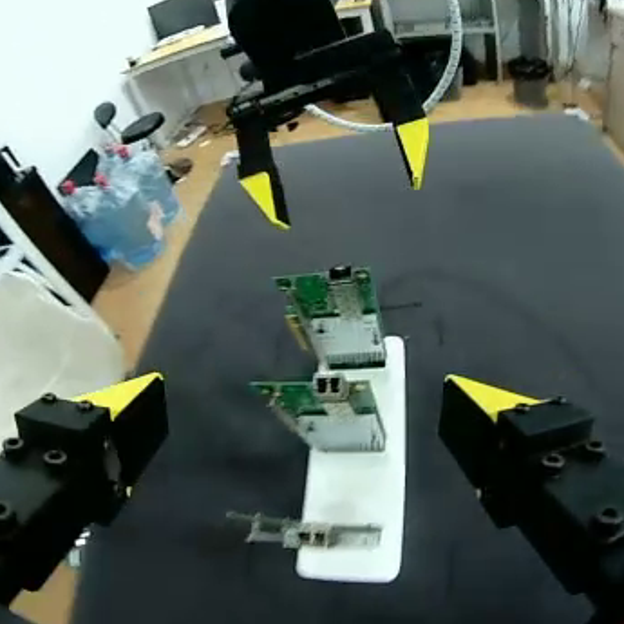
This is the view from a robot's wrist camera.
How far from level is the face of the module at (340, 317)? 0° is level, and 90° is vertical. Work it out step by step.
Normal (right, down, forward): x=-0.11, y=0.80, z=-0.58
Up: x=-0.25, y=-0.57, z=-0.78
Result: 88°

